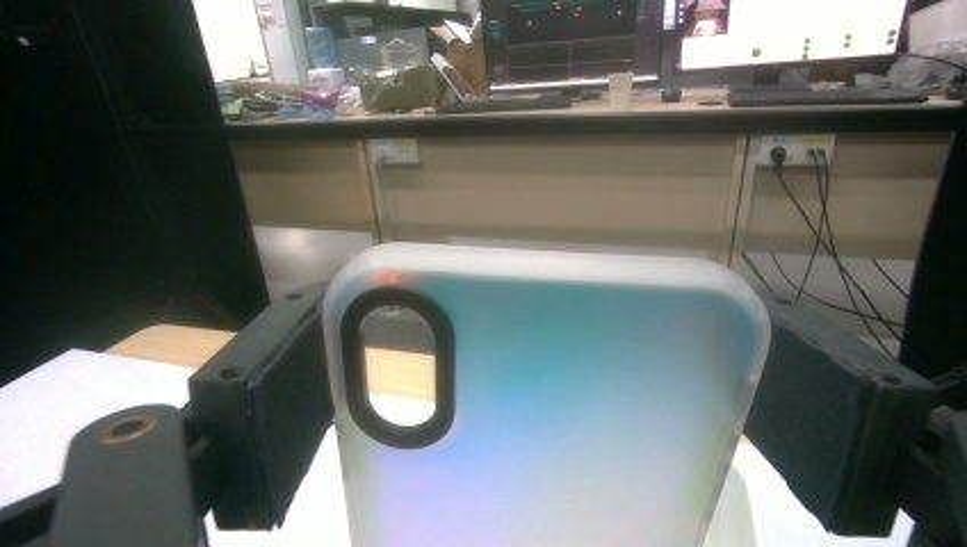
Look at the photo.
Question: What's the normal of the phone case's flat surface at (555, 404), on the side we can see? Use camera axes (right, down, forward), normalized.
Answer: (-0.04, 0.36, -0.93)

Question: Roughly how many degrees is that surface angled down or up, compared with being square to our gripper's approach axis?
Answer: 3 deg down

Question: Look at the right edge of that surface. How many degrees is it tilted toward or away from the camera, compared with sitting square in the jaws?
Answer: 2 deg toward

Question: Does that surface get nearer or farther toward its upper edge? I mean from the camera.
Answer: Nearer

